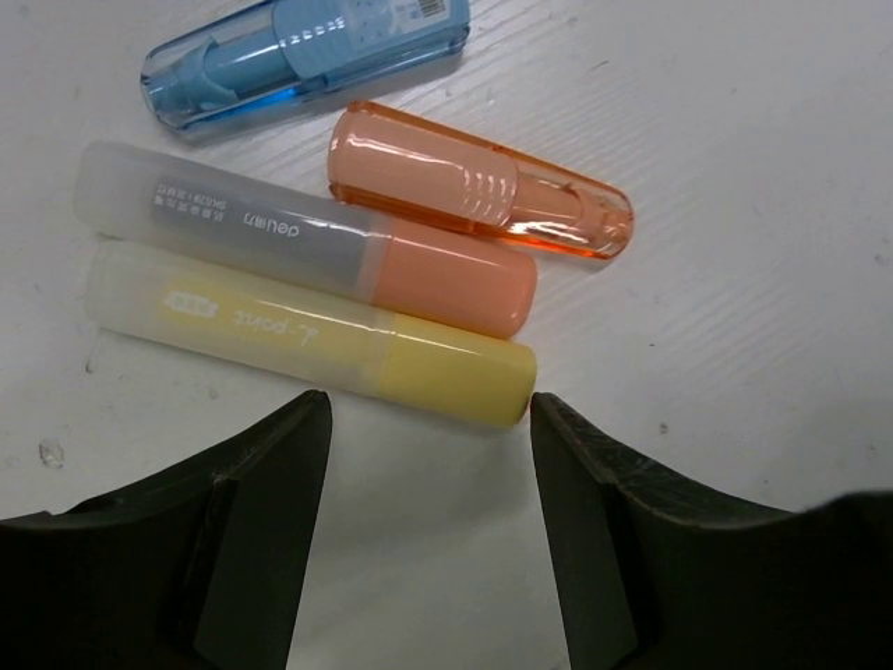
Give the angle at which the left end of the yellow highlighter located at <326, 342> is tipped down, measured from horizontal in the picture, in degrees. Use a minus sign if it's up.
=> -14
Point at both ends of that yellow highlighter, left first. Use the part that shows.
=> <87, 280> and <531, 394>
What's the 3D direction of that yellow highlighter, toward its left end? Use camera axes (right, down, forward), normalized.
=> [-0.96, -0.25, -0.08]
